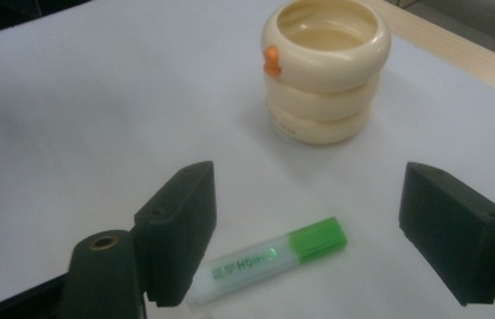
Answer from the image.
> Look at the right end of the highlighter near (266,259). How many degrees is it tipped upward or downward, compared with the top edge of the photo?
Upward by 21°.
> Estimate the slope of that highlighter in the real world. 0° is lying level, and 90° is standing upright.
0°.
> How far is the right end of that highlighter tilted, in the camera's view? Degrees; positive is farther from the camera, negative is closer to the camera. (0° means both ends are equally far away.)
2
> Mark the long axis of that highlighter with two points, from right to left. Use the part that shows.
(342,230) and (183,291)
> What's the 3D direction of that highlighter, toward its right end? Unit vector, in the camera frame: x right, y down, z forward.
(0.95, -0.30, 0.08)
